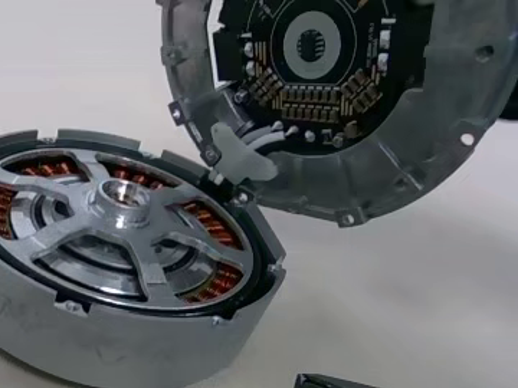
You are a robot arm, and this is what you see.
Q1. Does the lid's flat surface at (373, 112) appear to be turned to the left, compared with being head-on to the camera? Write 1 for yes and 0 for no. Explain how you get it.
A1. Normal (right, down, forward): [-0.62, 0.19, -0.76]
Result: 1

